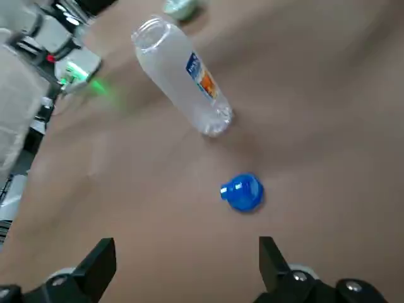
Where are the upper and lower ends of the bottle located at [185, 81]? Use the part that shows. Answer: [142, 24] and [223, 130]
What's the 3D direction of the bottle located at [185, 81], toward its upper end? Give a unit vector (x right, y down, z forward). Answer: [-0.49, -0.50, -0.72]
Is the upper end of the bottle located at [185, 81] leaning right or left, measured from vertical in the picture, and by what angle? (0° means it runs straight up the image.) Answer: left by 37°
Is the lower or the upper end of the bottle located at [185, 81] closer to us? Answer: the upper end
